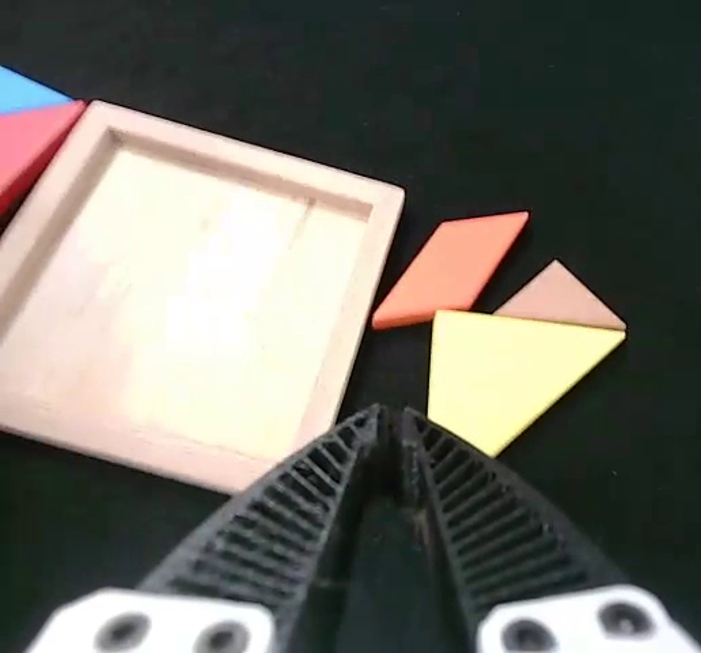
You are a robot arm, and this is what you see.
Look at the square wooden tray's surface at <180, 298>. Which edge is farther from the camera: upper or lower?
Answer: Upper
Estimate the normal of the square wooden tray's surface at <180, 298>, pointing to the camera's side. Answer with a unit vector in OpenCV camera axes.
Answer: (-0.01, -0.39, -0.92)
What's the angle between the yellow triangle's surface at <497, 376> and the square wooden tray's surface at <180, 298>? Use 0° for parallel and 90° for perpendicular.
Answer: 1 degree
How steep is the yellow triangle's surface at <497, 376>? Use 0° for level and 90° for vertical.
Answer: 2 degrees
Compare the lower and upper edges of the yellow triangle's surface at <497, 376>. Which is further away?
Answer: Upper
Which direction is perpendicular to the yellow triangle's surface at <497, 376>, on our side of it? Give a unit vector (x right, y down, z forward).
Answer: (-0.02, -0.37, -0.93)
